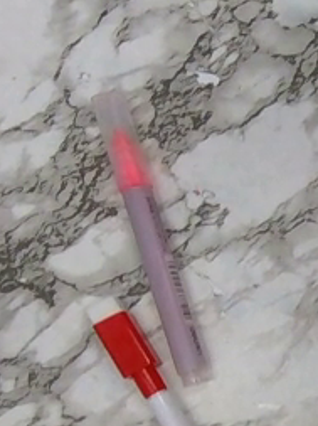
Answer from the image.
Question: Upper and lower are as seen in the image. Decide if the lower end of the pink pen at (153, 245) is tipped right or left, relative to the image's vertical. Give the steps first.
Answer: Ends: lower (197, 382); upper (105, 92)
Result: right

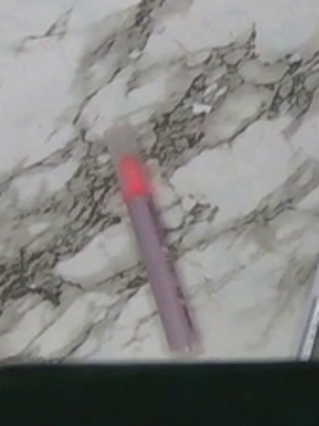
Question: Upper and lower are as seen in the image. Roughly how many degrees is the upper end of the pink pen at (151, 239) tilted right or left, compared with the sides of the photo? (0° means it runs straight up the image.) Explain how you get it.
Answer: Ends: upper (117, 125); lower (185, 351)
Result: left by 17°

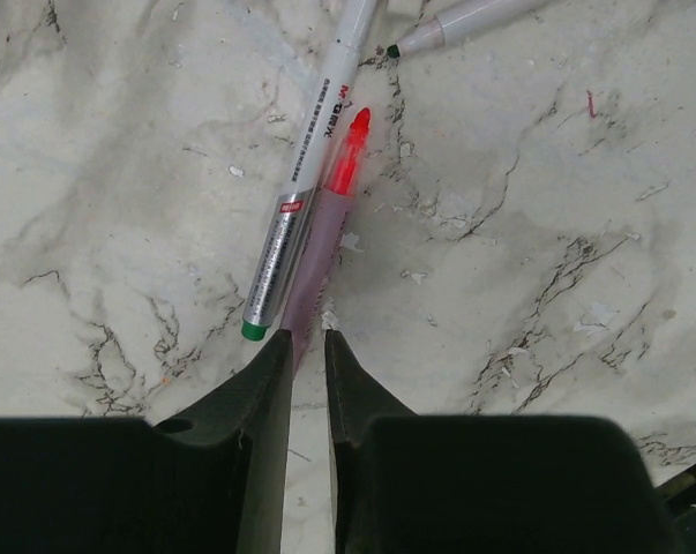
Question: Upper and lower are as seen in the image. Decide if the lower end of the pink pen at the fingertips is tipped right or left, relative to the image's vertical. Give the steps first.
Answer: Ends: lower (282, 367); upper (365, 108)
Result: left

